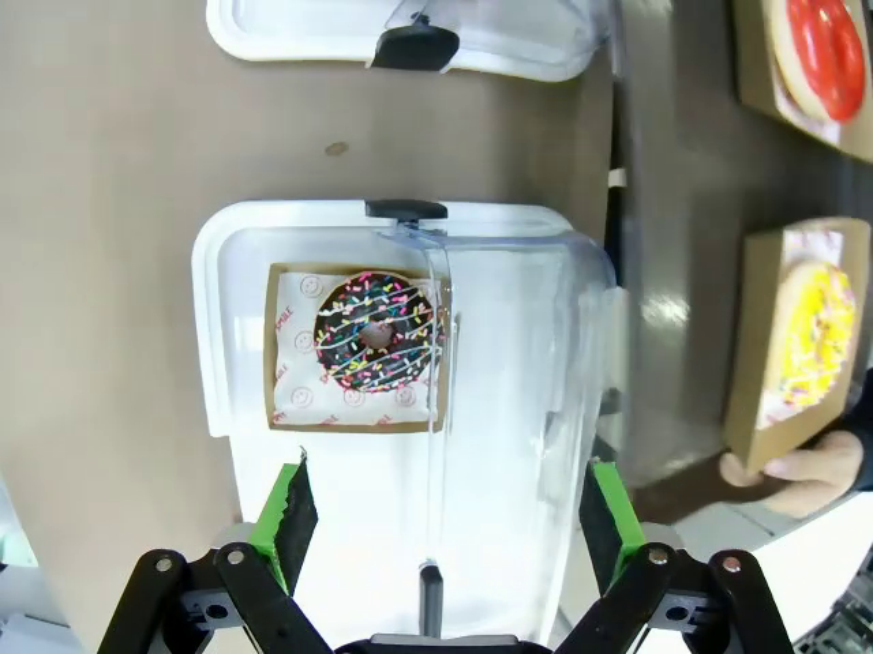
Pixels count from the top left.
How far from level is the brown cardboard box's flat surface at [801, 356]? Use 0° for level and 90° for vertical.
2°.
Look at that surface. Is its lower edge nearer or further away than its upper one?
Further away.
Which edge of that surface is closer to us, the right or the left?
Left.
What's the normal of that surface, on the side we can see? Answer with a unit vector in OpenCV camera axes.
x=0.25, y=0.28, z=-0.93
